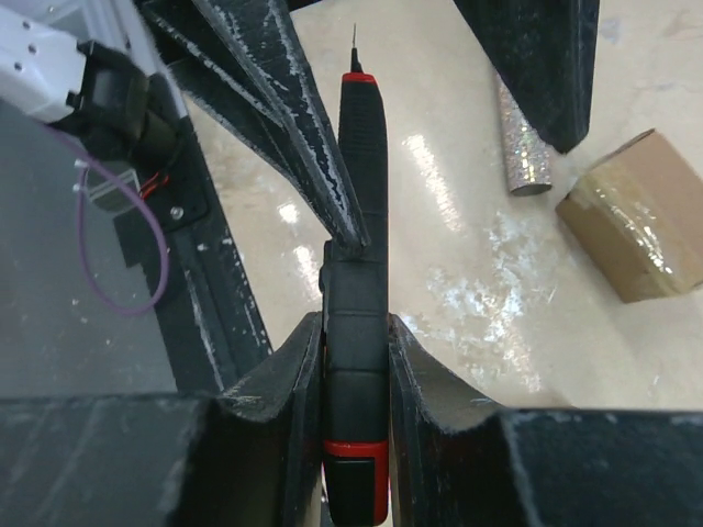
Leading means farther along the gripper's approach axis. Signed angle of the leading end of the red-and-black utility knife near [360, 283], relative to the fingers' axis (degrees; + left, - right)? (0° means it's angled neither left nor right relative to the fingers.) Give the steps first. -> Ends: upper [370, 47]; lower [349, 526]
Axis, lower to upper (right, down, forward): [0.05, -0.92, 0.40]
Fingers: [0.01, -0.76, 0.65]
Result: -2
